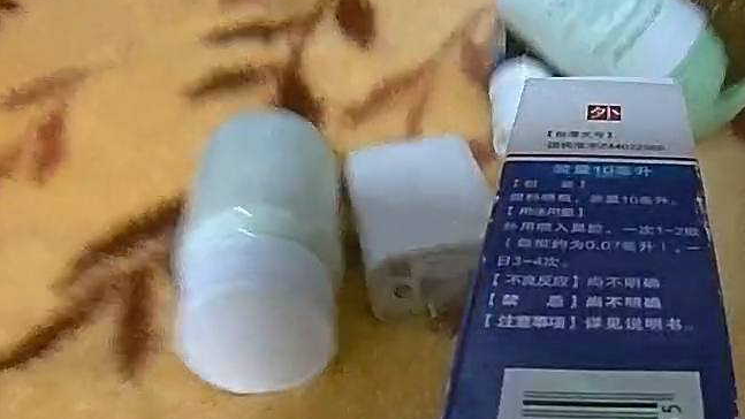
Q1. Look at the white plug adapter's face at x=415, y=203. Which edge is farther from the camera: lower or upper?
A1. Upper.

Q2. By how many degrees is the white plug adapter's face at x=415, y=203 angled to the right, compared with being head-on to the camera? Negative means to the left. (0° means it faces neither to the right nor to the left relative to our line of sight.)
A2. -7

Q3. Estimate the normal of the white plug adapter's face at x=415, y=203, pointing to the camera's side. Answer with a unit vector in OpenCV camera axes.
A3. x=-0.12, y=-0.78, z=-0.62

